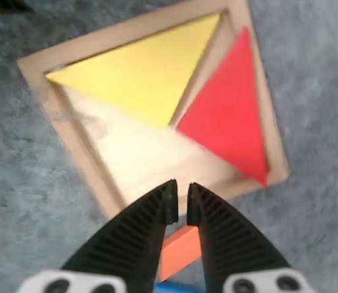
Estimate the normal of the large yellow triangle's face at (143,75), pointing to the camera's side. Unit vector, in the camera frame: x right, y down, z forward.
[0.02, 0.34, -0.94]
